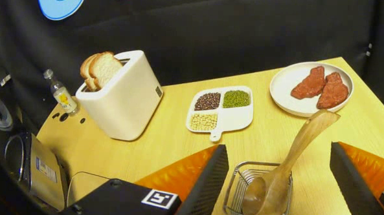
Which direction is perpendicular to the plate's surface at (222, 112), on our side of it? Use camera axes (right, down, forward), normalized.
[-0.34, -0.71, -0.62]

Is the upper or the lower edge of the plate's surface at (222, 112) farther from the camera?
The upper edge.

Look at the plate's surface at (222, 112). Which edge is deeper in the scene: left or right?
The left edge.

